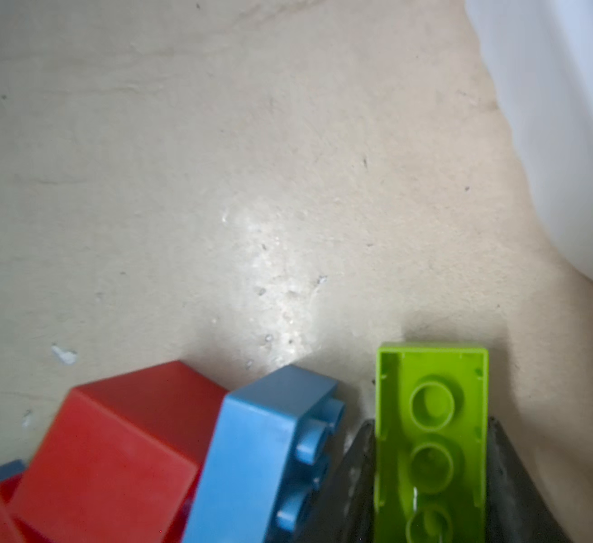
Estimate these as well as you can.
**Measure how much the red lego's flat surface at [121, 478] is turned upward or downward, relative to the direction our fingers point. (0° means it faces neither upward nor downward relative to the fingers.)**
up by 32 degrees

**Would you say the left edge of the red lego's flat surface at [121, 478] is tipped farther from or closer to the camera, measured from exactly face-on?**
farther

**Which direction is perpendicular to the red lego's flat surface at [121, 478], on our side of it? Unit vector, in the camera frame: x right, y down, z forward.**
(-0.37, -0.08, -0.92)

